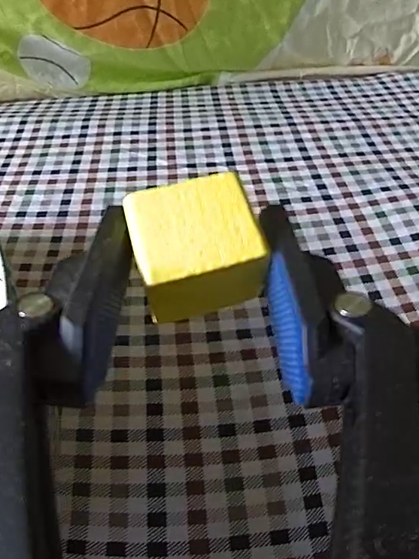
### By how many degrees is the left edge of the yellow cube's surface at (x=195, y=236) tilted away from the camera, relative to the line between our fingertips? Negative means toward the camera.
3

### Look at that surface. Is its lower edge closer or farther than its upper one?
Closer.

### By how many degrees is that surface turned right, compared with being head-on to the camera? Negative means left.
-2

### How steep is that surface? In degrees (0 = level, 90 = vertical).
22 deg.

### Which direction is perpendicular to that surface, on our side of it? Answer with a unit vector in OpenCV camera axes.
x=0.00, y=-0.35, z=-0.94

